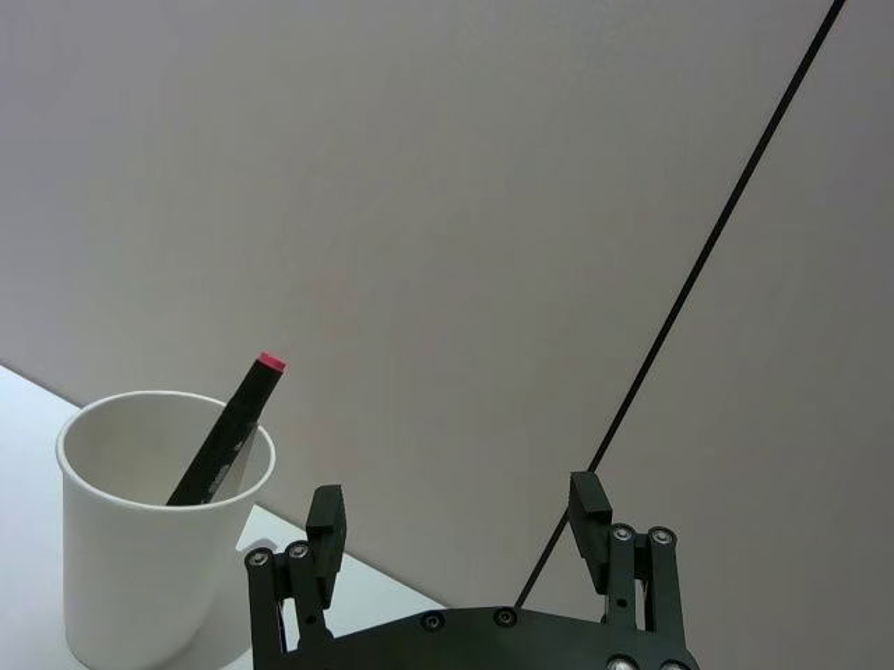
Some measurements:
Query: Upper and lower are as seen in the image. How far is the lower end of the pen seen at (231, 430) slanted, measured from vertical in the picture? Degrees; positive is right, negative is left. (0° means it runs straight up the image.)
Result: -30
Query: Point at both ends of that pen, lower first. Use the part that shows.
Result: (184, 512) and (274, 356)
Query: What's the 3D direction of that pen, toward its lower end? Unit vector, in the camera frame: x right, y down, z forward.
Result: x=-0.45, y=0.87, z=-0.21
